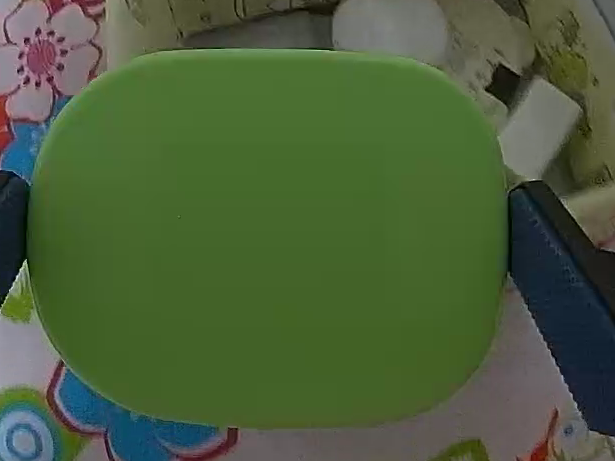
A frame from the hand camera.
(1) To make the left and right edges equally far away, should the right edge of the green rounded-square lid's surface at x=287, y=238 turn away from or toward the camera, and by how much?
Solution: turn it toward the camera by 1 degree
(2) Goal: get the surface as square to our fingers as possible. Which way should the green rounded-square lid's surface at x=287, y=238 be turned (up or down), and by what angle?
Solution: turn it down by 33 degrees
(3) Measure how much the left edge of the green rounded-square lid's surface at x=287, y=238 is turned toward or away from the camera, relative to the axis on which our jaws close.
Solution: away from the camera by 2 degrees
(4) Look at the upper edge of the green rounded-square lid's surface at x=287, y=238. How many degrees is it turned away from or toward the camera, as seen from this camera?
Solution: toward the camera by 3 degrees
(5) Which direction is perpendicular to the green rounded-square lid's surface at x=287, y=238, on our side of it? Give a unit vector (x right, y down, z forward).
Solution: x=0.06, y=0.05, z=-1.00
